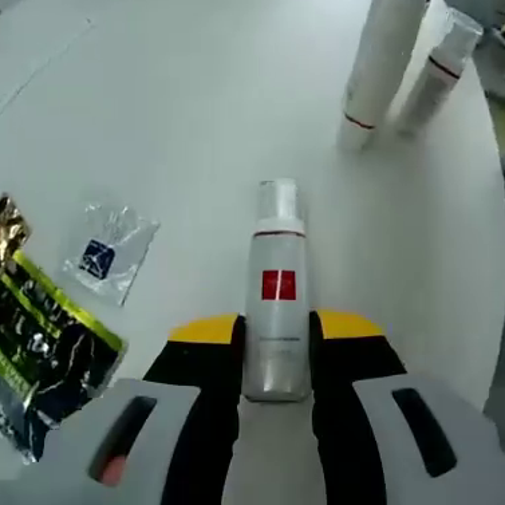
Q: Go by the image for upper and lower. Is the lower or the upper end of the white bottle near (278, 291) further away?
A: Upper
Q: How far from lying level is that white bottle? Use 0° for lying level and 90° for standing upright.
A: 19°
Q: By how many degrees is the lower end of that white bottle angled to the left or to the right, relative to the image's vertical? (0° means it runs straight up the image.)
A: 1° left
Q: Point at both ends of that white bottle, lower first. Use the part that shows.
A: (275, 401) and (278, 180)
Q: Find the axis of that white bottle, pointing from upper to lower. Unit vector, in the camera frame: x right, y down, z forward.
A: (-0.07, 0.81, -0.58)
